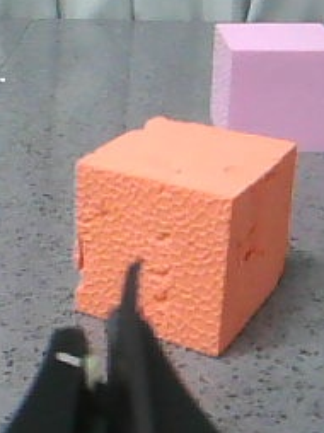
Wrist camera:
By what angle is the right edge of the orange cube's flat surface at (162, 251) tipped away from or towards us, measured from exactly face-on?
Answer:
towards us by 29 deg
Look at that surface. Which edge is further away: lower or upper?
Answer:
the lower edge
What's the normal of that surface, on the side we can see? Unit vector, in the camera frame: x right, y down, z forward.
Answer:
x=-0.45, y=0.36, z=-0.82
